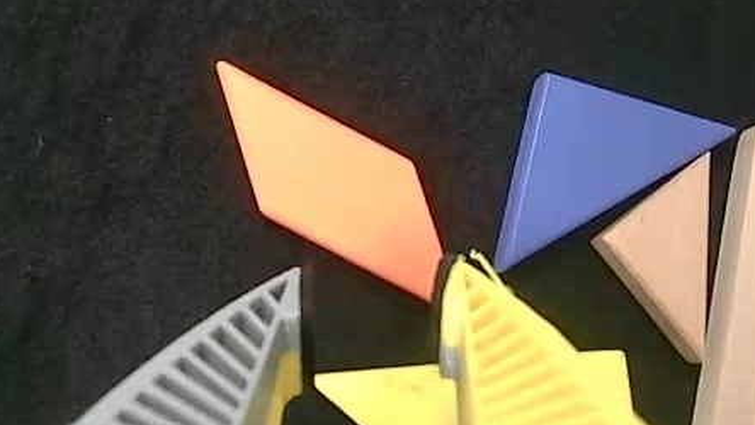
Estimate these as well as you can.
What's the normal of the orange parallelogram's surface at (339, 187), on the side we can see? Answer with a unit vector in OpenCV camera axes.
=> [0.12, -0.12, -0.98]
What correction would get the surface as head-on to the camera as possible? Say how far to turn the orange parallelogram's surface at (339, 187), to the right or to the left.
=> Turn it to the left by 4°.
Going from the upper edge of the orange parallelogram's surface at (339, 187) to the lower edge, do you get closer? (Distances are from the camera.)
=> Yes.
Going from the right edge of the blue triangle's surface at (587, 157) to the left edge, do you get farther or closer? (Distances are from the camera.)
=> Closer.
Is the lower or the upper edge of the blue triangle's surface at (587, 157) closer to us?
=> The lower edge.
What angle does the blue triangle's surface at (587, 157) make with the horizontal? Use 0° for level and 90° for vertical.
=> 2°.
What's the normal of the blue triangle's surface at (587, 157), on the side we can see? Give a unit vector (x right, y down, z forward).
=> [0.15, -0.12, -0.98]
